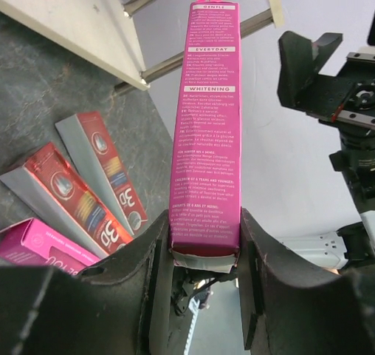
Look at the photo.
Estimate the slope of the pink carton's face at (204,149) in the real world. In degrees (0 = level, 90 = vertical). 66°
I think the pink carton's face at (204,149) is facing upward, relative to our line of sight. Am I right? yep
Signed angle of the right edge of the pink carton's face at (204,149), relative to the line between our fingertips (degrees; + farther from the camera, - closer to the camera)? 0
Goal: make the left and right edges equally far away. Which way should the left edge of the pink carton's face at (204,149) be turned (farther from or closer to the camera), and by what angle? turn it closer to the camera by 1°
